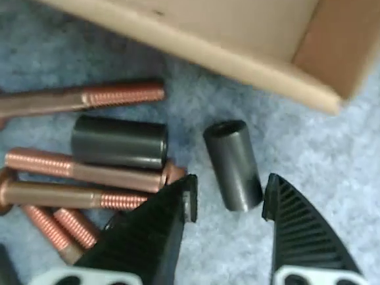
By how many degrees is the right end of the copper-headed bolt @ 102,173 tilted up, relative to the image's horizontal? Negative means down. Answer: -9
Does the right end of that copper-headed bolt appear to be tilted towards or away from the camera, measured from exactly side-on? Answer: Towards the camera.
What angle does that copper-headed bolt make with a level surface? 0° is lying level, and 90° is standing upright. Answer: 4 degrees.
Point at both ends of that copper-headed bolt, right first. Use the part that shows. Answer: 183,187 and 5,157
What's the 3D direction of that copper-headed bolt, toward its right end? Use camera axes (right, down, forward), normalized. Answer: [0.98, 0.17, -0.09]
